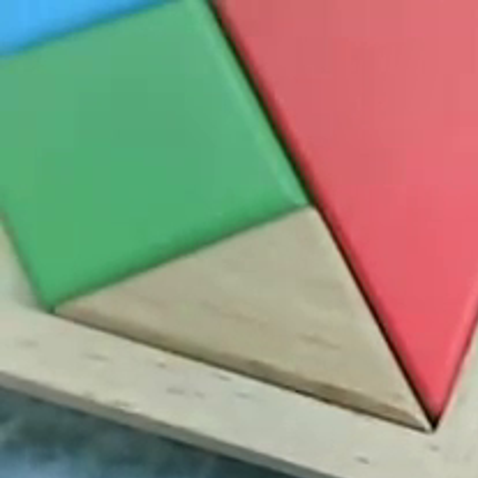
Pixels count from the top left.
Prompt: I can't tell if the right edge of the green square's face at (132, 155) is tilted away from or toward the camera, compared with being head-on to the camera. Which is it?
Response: toward

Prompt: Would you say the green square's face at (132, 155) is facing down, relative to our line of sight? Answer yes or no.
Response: no

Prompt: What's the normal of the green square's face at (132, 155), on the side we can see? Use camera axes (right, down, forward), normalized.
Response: [-0.30, -0.42, -0.85]

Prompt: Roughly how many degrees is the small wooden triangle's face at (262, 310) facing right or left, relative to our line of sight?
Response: left by 18 deg

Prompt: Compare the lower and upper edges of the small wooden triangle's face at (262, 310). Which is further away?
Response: upper

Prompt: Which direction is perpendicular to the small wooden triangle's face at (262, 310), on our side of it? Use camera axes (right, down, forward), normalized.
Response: [-0.29, -0.43, -0.85]

